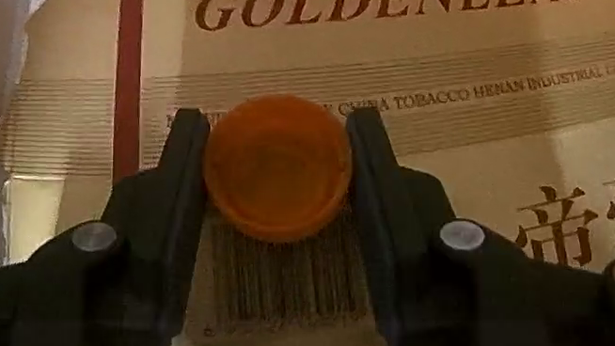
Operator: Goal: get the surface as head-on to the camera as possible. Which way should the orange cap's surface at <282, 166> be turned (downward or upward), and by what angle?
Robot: Turn it downward by 4°
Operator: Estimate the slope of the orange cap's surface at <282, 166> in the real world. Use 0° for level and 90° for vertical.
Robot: 11°
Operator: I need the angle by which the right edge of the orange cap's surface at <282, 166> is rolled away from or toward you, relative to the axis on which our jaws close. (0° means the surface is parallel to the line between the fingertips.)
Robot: Toward me by 3°
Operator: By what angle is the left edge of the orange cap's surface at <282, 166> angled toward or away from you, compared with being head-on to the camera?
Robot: Away from me by 2°
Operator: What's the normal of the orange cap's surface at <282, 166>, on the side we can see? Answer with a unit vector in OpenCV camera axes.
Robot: (0.00, -0.06, -1.00)
